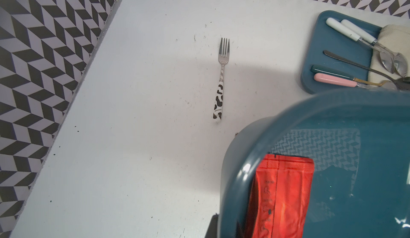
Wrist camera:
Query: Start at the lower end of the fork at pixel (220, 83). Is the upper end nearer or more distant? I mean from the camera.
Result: More distant.
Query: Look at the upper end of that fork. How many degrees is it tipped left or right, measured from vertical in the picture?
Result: Right by 6 deg.
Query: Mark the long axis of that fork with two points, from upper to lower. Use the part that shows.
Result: (225, 38) and (217, 121)
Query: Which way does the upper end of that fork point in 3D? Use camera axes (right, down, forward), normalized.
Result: (0.13, -0.91, 0.40)
